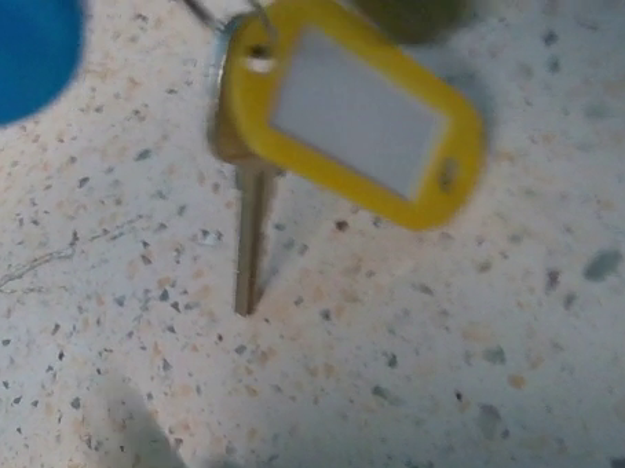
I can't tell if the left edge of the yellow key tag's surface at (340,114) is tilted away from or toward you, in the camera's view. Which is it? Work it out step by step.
Normal (right, down, forward): (0.61, 0.13, -0.78)
Result: Toward
